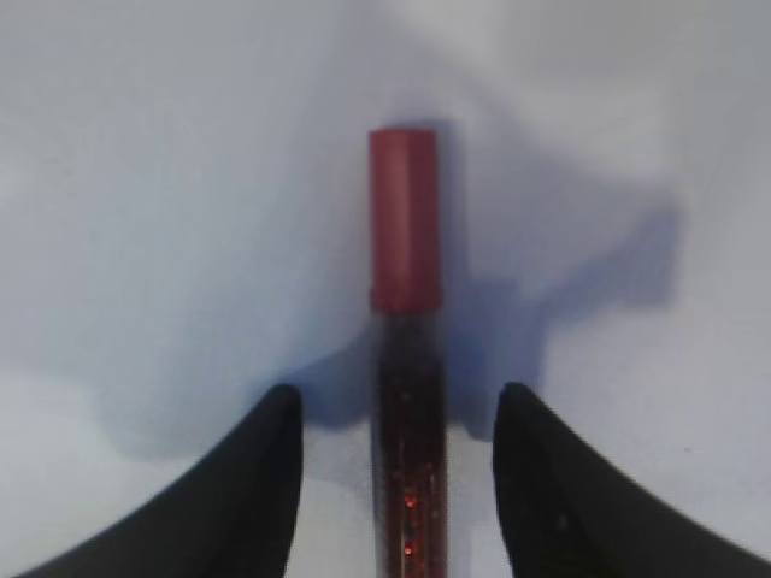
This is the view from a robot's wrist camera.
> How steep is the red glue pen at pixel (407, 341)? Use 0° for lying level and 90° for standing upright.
2 degrees.
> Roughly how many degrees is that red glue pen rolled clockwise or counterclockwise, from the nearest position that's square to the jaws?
Counterclockwise by 3 degrees.
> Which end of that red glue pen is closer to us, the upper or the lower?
The upper end.
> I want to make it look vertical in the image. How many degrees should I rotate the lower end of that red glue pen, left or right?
Turn it left by 2 degrees.
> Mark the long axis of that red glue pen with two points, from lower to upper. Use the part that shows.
(414, 577) and (400, 129)
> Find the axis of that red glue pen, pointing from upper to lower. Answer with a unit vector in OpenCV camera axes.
[0.04, 0.97, 0.23]
